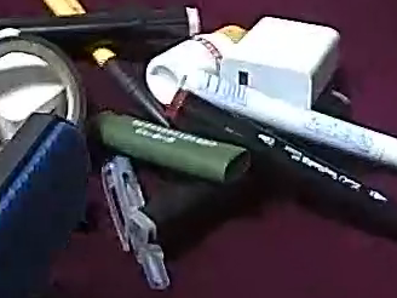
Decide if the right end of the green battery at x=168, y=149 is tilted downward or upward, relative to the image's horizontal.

Down

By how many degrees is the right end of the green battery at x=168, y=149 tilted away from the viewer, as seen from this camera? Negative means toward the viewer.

-27

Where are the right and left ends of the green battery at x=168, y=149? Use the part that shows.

x=245, y=171 and x=93, y=124

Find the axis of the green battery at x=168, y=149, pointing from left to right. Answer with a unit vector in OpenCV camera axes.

[0.87, 0.24, -0.42]

